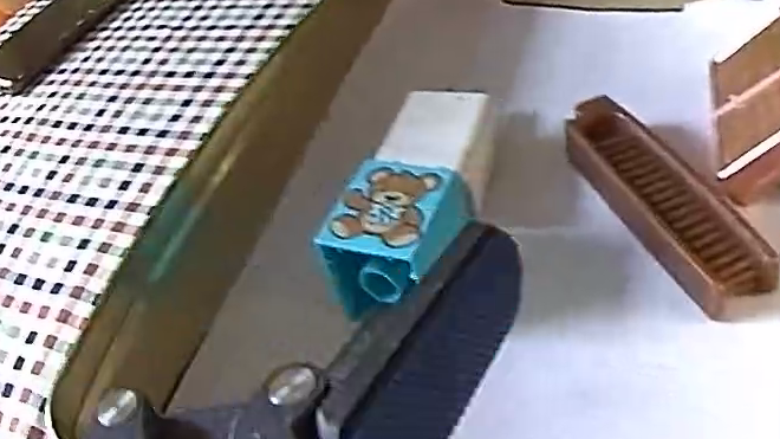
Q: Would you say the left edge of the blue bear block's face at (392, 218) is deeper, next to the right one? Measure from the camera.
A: Yep.
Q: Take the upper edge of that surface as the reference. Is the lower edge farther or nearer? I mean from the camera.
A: Nearer.
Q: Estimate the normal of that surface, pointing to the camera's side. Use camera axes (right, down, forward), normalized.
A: x=-0.21, y=-0.75, z=-0.63
